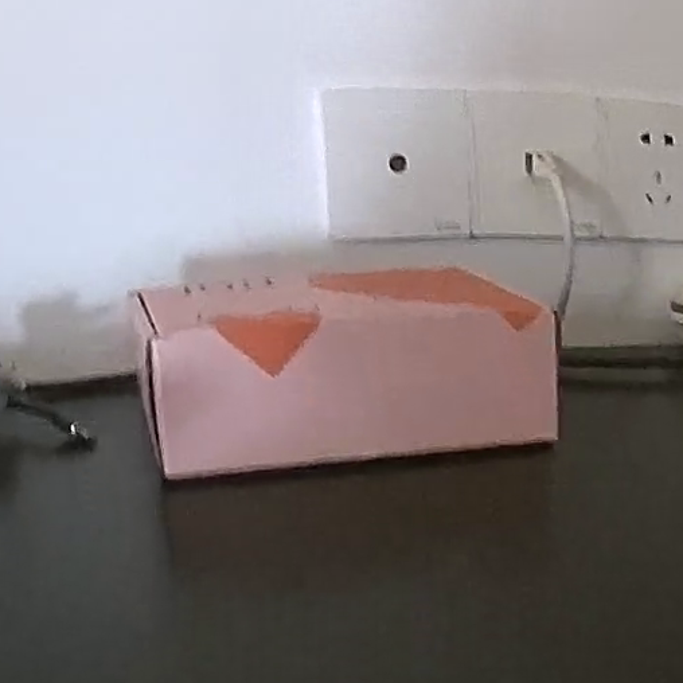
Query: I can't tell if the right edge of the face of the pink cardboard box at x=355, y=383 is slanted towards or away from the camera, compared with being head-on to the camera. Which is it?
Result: away from the camera
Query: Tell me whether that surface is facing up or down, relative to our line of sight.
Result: down
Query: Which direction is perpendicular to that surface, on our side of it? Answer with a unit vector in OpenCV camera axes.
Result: [0.25, 0.11, -0.96]
